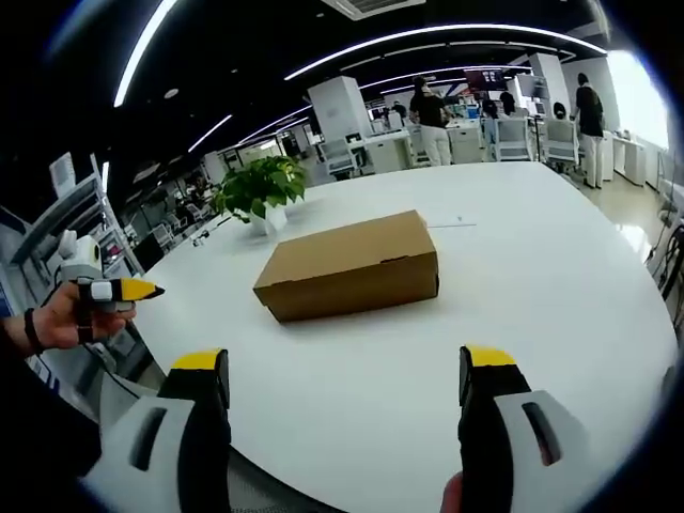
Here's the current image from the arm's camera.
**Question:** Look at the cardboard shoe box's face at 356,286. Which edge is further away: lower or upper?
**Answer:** Lower

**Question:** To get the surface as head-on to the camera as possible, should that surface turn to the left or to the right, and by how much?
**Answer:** Turn it right by 2 deg

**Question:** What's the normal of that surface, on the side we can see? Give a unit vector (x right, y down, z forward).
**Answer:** x=-0.08, y=0.58, z=-0.81

